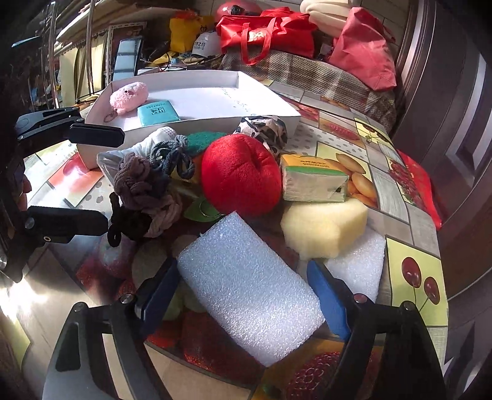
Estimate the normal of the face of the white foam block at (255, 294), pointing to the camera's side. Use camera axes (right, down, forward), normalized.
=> [-0.13, -0.57, -0.81]
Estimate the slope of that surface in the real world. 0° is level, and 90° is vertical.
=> 17°.
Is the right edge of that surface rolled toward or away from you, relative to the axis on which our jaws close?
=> Toward me.
